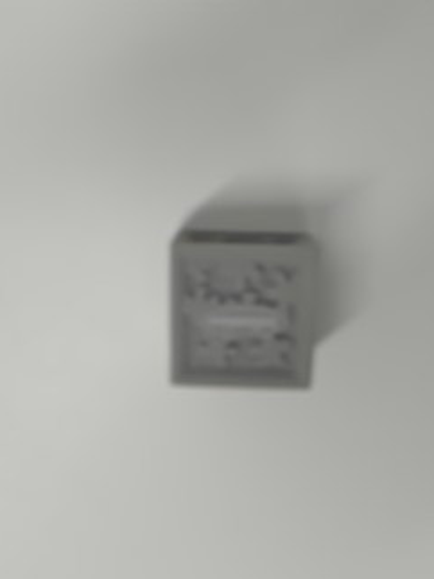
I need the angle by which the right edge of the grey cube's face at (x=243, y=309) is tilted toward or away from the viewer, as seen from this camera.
away by 1 degree
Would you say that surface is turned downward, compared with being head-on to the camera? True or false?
true
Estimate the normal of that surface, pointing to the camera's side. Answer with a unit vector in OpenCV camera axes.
(0.00, 0.12, -0.99)
